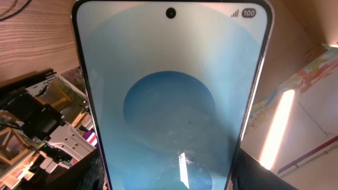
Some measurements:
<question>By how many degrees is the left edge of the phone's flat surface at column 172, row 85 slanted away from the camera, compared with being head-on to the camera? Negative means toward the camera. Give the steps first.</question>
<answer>Normal (right, down, forward): x=-0.04, y=0.39, z=-0.92
Result: 1</answer>
